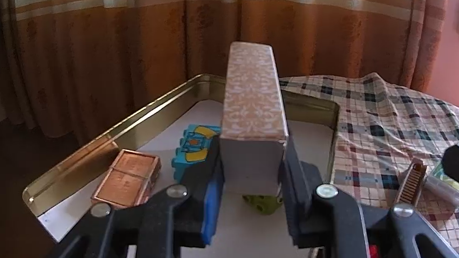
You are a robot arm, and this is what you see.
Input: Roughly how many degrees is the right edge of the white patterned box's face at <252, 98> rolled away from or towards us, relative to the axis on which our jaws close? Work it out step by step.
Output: Normal (right, down, forward): x=-0.03, y=-0.70, z=-0.71
Line between the fingertips: x=1.00, y=0.01, z=-0.07
Result: 1 degree away from us.
